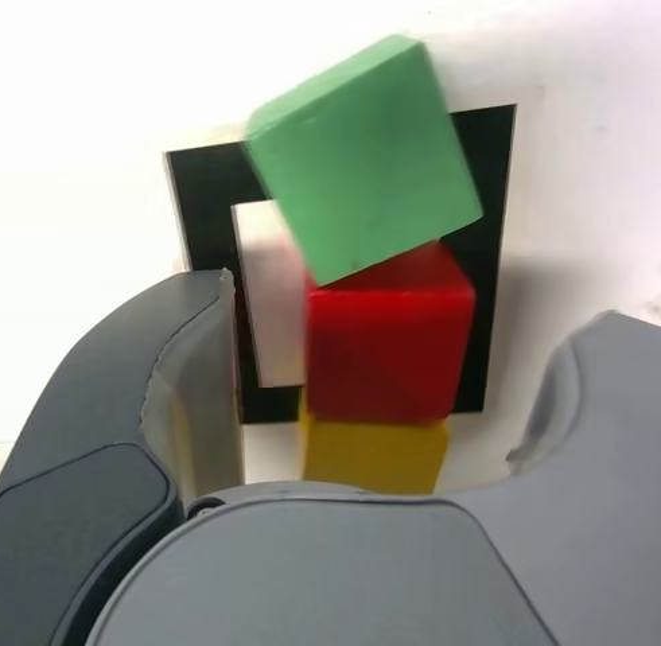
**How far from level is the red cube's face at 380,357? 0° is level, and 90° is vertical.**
1 deg

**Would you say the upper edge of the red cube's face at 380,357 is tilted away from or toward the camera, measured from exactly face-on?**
toward

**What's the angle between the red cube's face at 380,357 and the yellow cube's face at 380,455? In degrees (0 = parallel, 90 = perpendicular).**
6 deg

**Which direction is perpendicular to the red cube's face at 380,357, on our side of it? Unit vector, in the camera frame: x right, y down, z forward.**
(0.06, 0.49, -0.87)

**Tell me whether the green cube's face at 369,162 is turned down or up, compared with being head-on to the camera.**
down

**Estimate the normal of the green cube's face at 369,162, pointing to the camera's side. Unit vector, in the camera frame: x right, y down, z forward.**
(0.07, 0.49, -0.87)

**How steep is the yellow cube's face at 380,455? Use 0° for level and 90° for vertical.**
7 deg

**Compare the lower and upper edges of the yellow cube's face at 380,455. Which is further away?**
lower

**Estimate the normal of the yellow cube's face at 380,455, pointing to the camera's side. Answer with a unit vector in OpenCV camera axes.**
(0.06, 0.40, -0.92)

